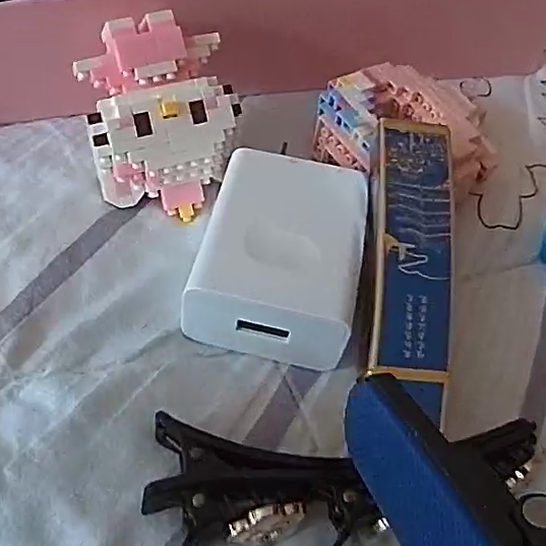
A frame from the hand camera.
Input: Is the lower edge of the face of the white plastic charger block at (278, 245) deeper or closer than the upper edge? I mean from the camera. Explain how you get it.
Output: Normal (right, down, forward): [0.12, -0.59, -0.80]
Result: Closer.
